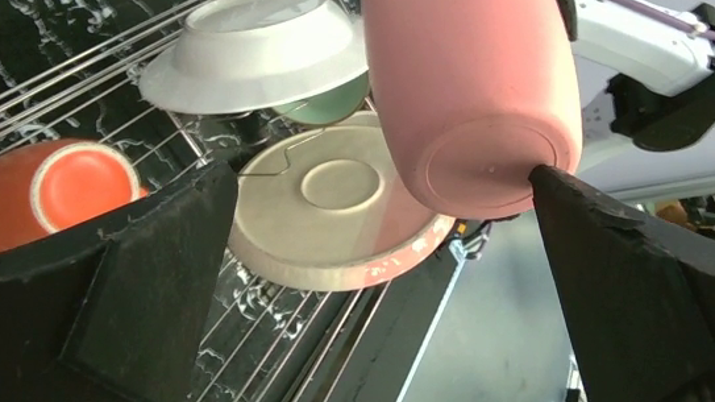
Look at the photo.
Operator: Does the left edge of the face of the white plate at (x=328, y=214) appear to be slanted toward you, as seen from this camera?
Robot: No
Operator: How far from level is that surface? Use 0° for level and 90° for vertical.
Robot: 60 degrees
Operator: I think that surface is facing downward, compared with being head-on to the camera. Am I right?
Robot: No
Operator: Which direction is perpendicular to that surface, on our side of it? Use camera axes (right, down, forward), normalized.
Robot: [-0.08, -0.74, -0.67]
